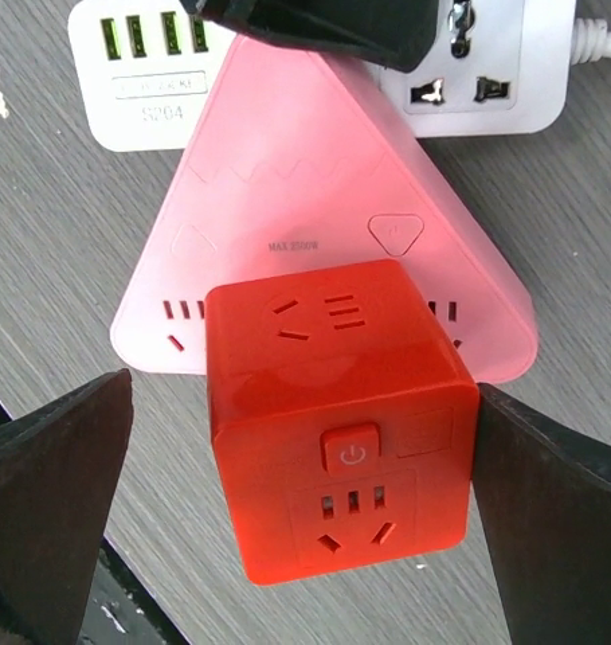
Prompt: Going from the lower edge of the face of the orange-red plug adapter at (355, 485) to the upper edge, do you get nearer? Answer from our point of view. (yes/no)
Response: Yes

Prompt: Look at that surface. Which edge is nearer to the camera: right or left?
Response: Left

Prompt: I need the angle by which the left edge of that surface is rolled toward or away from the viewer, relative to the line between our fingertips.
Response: 8 degrees toward

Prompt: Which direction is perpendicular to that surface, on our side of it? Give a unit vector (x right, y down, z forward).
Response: x=0.14, y=0.42, z=-0.90

